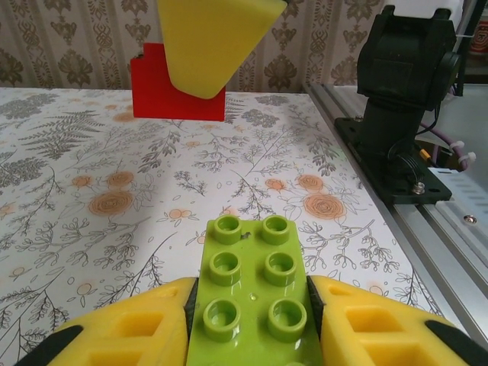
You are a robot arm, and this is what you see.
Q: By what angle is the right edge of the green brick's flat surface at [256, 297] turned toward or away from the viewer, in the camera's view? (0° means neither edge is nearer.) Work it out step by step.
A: Normal (right, down, forward): [0.03, -0.83, -0.56]
Result: 4 deg away
